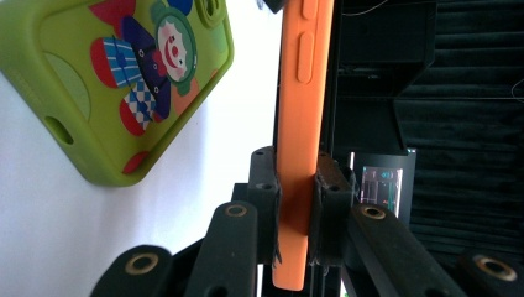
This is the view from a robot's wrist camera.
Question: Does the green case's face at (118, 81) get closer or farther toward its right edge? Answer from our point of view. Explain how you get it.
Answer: Normal (right, down, forward): x=0.97, y=0.05, z=-0.25
Result: Farther.

